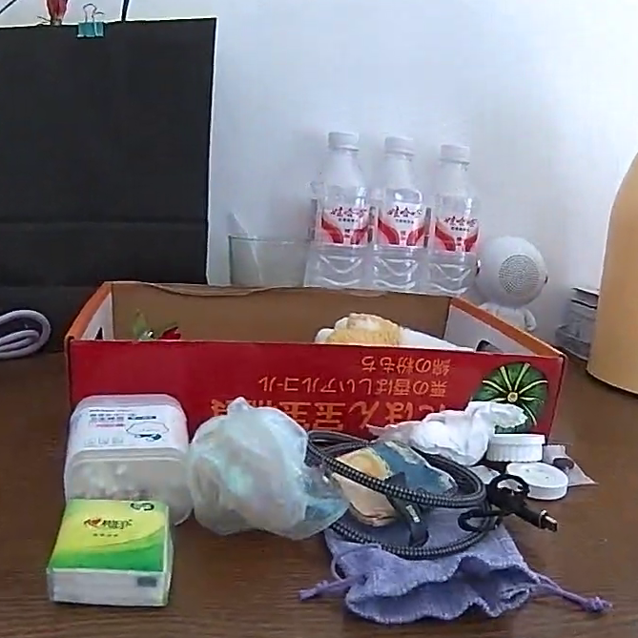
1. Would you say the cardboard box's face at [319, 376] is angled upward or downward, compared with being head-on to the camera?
Down.
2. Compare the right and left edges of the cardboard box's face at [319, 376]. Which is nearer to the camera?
Left.
